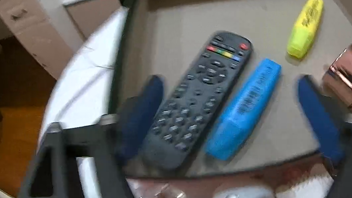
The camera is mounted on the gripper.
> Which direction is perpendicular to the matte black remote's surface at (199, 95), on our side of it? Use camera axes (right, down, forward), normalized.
x=-0.20, y=-0.42, z=-0.89
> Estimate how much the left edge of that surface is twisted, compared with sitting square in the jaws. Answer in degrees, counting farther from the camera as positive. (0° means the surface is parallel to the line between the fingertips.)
0
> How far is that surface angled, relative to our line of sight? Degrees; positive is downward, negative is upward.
-26
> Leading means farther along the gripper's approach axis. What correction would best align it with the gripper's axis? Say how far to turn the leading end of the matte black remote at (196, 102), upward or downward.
Turn it 29 deg down
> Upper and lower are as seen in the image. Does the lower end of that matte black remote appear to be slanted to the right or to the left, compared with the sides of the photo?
Left
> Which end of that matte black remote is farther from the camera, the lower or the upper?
Upper
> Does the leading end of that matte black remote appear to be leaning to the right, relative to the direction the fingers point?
Yes
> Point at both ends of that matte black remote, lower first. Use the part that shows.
(154, 170) and (237, 32)
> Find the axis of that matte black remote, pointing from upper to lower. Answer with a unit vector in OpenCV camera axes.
x=-0.53, y=0.81, z=-0.25
